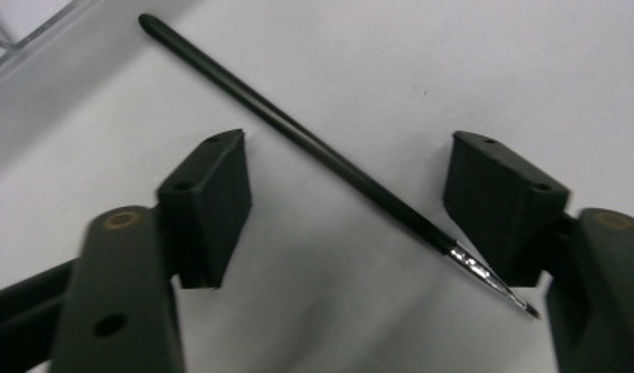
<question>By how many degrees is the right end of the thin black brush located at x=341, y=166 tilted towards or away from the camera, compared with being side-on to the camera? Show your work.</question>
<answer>Ends: right x=538, y=315; left x=140, y=16
Axis, left to right (right, down, forward): [0.80, 0.60, 0.02]
Result: 4 degrees away.</answer>
